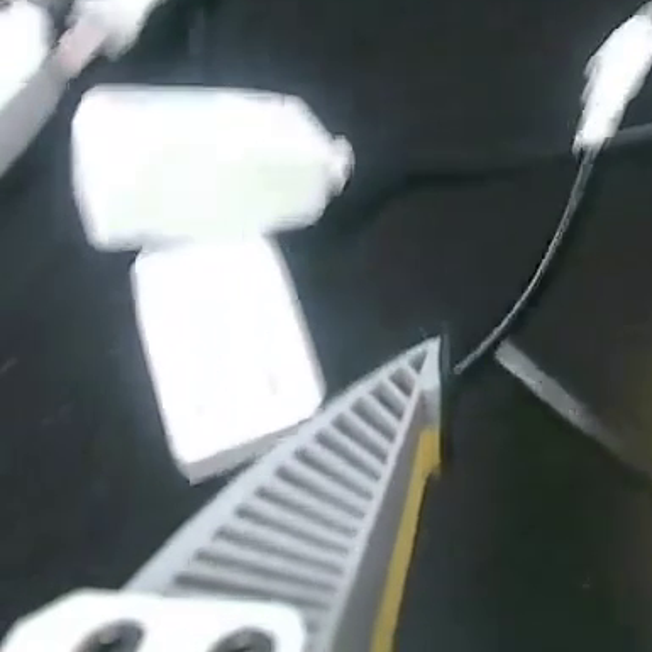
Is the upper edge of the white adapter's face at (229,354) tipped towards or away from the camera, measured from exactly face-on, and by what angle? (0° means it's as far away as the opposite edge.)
Away from the camera by 18°.
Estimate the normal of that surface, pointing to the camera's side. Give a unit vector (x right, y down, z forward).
(0.00, -0.33, -0.94)
